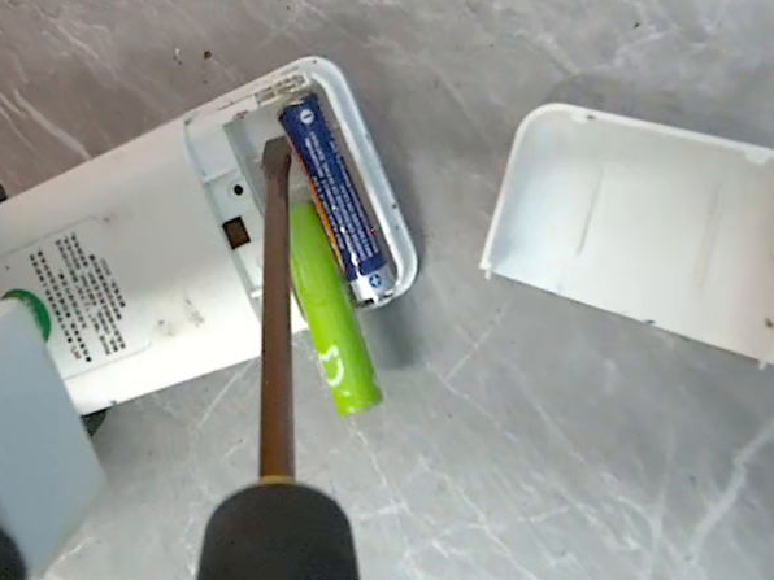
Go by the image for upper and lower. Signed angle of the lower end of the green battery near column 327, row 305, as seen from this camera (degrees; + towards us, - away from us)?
-8
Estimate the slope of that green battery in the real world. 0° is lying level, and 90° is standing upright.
16 degrees
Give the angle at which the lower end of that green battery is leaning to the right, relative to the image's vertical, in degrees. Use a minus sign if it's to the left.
16
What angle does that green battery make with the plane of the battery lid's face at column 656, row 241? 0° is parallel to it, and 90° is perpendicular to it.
10 degrees
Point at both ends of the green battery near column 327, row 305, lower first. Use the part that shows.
column 357, row 412 and column 298, row 202
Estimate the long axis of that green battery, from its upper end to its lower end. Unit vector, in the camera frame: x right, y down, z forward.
(0.28, 0.95, 0.14)
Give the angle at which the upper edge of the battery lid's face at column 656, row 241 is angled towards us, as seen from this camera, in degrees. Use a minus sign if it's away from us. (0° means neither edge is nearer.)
1
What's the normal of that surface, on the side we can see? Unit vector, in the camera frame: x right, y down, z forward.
(-0.38, 0.06, -0.92)
